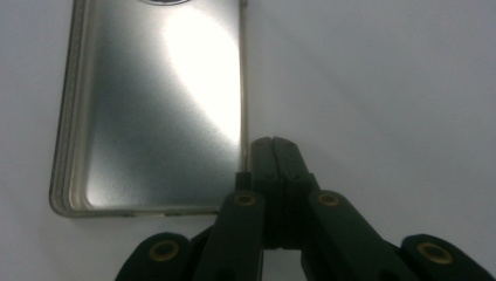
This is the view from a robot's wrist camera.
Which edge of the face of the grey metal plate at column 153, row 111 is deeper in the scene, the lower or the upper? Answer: the upper edge
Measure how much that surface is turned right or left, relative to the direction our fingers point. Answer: 1 deg right
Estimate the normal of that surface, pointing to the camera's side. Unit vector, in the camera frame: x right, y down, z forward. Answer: [0.02, -0.17, -0.99]
